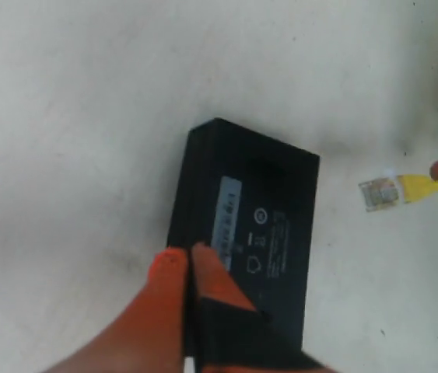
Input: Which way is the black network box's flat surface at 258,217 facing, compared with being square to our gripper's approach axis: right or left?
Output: Right
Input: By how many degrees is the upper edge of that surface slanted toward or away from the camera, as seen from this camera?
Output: 5° away
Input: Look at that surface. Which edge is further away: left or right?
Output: Right
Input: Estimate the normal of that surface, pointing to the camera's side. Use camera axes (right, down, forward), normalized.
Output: x=0.56, y=-0.14, z=-0.82
